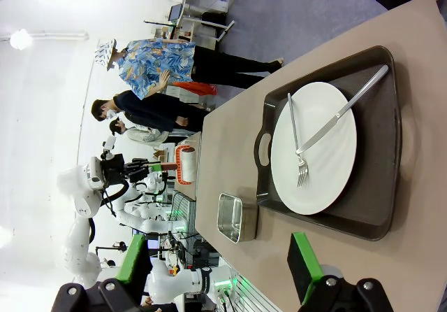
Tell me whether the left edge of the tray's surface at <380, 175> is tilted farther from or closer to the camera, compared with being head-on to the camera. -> farther
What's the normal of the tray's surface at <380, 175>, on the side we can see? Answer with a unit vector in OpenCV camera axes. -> x=-0.91, y=-0.09, z=-0.41
